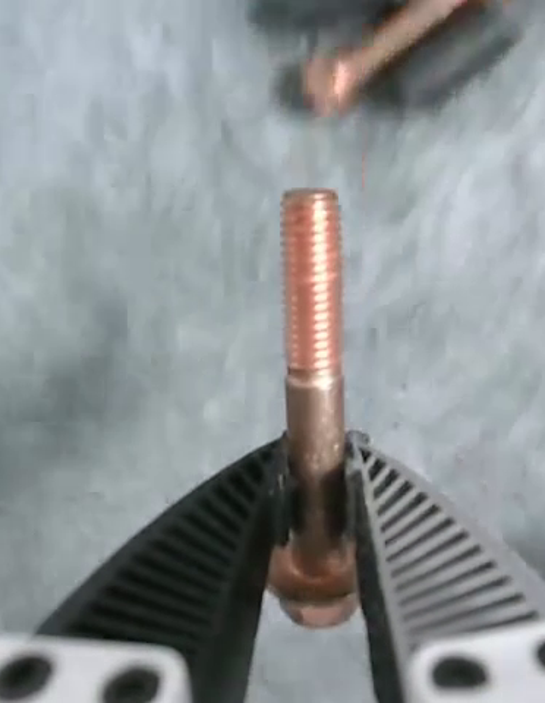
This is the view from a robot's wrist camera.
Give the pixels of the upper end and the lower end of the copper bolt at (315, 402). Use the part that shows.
(309, 189) and (321, 626)
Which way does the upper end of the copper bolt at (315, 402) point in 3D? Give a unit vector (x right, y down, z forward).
(-0.04, -0.98, -0.20)
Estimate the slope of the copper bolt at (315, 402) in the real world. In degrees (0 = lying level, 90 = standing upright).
9°.
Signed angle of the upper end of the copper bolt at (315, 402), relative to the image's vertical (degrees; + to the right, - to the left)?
-2
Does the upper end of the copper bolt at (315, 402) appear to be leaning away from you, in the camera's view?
No.
